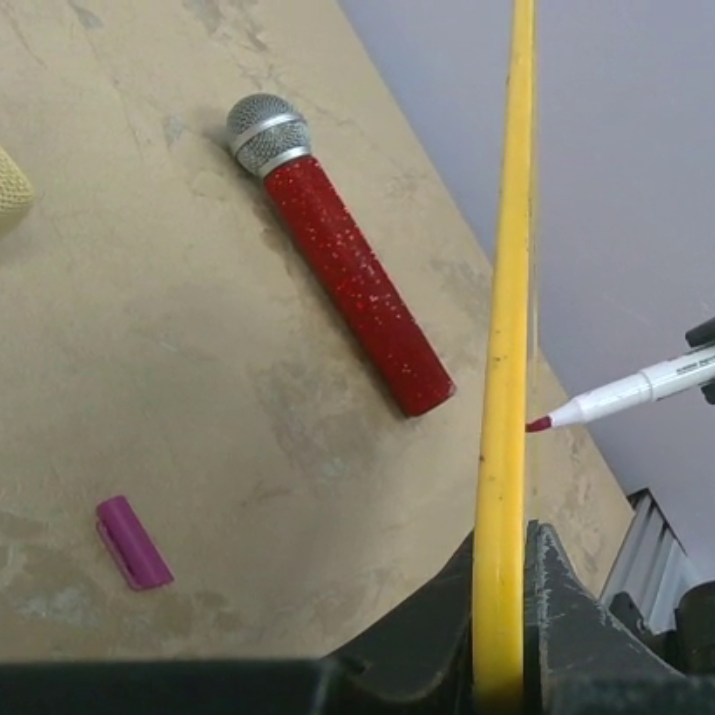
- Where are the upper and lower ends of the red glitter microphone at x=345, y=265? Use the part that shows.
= x=242, y=99 and x=434, y=407
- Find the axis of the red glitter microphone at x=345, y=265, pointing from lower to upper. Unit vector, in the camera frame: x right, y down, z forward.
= x=-0.52, y=-0.85, z=0.01
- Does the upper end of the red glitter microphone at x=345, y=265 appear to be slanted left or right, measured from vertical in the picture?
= left
